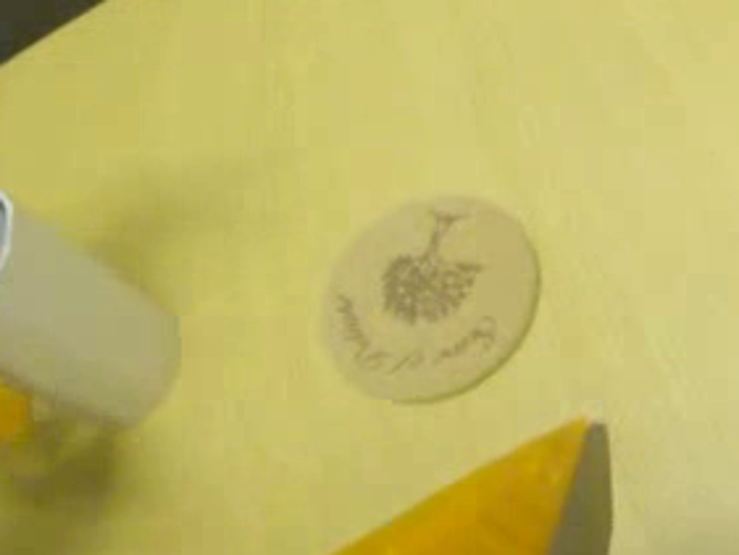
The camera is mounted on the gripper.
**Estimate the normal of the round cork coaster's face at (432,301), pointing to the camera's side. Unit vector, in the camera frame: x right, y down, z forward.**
(-0.54, -0.45, -0.71)

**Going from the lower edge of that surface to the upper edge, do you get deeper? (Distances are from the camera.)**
yep

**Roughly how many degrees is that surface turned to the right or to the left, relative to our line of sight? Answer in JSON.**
{"direction": "left", "degrees": 33}

